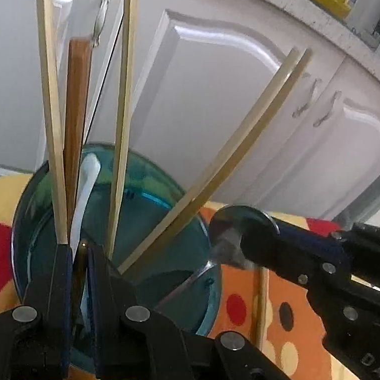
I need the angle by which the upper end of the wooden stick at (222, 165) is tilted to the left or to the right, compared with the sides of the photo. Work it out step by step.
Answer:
Ends: upper (306, 46); lower (123, 275)
Result: To the right by 39°
